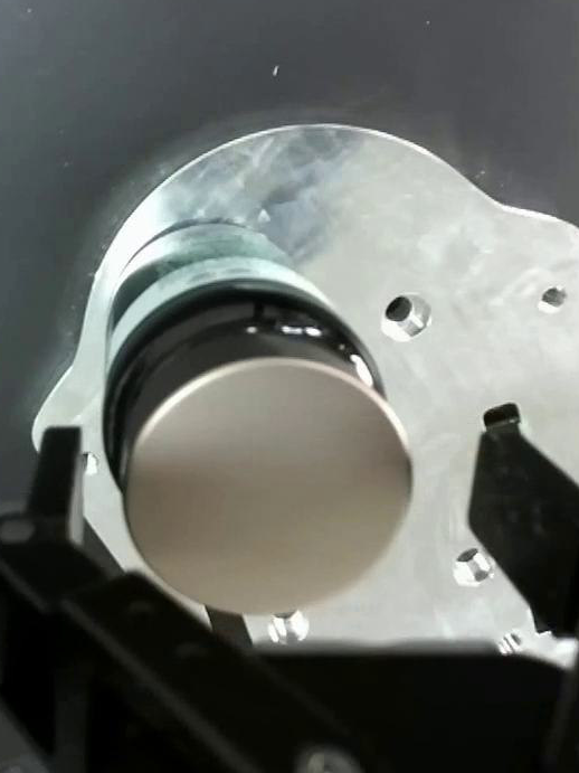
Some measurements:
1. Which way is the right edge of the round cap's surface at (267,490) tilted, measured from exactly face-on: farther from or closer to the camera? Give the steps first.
Normal (right, down, forward): (0.18, 0.34, -0.92)
Result: farther
